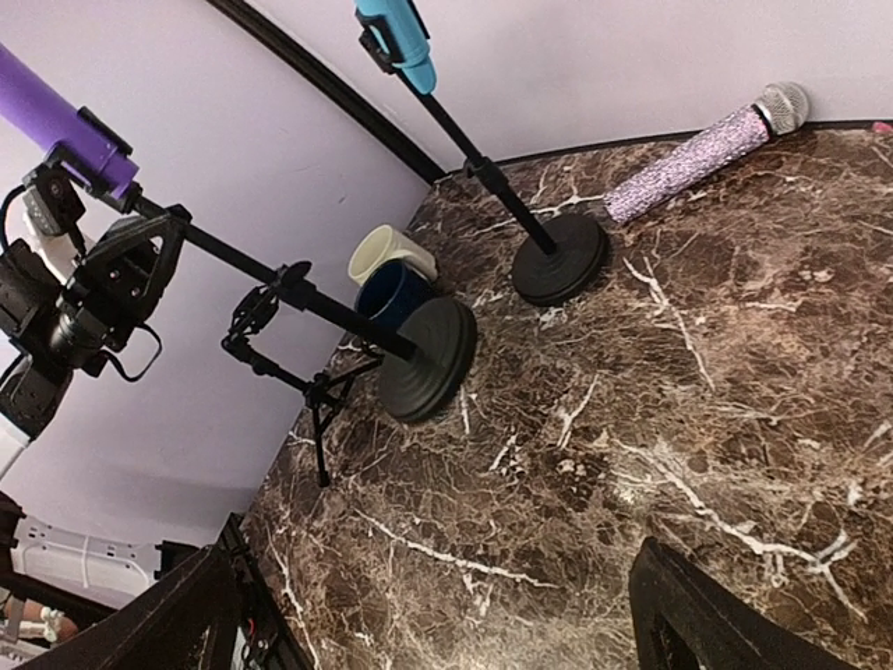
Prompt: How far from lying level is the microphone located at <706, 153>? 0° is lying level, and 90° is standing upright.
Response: 1 deg.

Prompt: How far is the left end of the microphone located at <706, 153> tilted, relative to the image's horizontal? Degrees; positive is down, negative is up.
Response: 31

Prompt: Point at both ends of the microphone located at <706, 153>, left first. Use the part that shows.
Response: <608, 212> and <805, 93>

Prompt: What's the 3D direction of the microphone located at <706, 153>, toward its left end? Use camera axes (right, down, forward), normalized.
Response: [-0.74, 0.43, 0.52]

